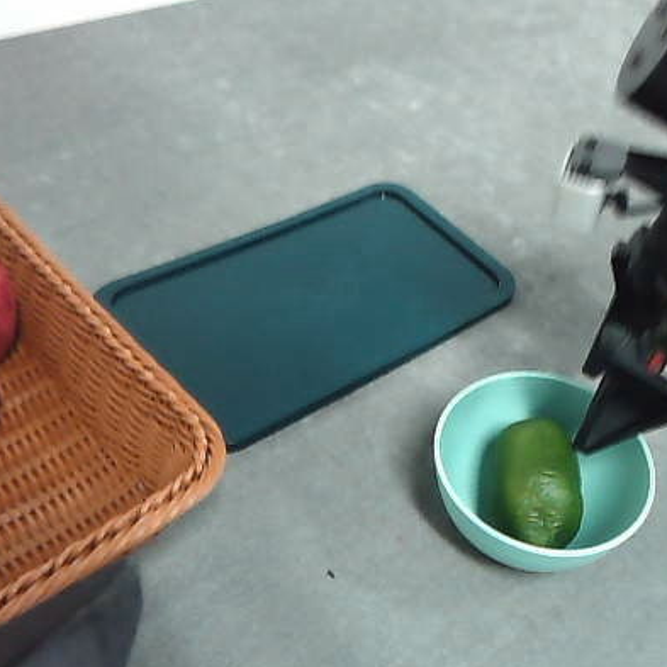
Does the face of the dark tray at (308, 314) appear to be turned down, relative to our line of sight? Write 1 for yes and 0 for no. 0
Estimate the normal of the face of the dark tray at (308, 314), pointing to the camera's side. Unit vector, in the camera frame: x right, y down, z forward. x=0.04, y=-0.71, z=-0.71
